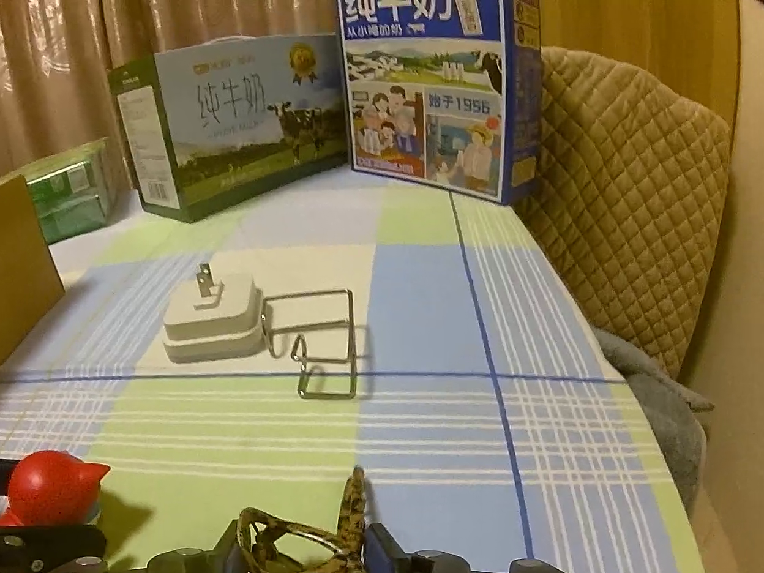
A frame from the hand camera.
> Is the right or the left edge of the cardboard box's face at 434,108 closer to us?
right
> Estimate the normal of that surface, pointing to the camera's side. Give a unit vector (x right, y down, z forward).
x=-0.61, y=0.39, z=-0.69
